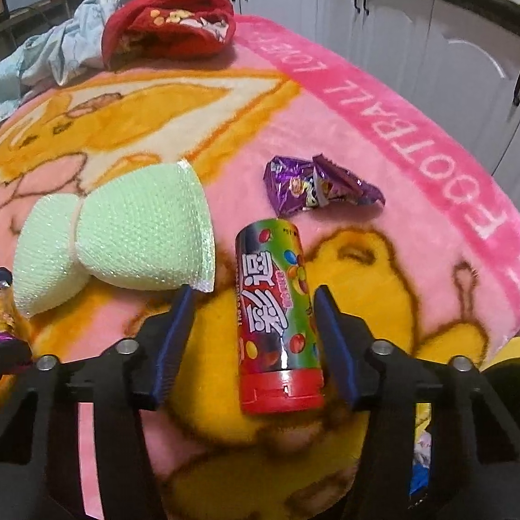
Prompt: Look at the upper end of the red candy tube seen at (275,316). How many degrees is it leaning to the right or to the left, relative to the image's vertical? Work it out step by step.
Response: Ends: upper (266,219); lower (283,412)
Result: Left by 5 degrees.

